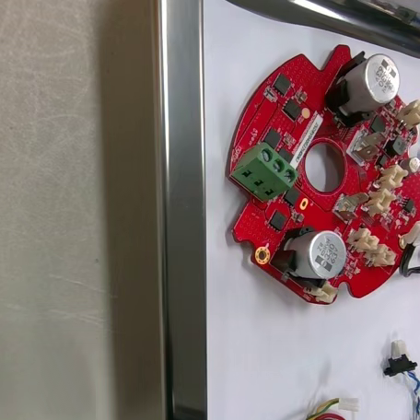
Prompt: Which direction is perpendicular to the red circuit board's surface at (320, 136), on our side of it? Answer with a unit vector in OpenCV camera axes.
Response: (0.39, -0.11, -0.91)

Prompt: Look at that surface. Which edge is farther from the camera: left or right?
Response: the right edge

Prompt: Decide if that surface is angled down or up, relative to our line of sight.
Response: up

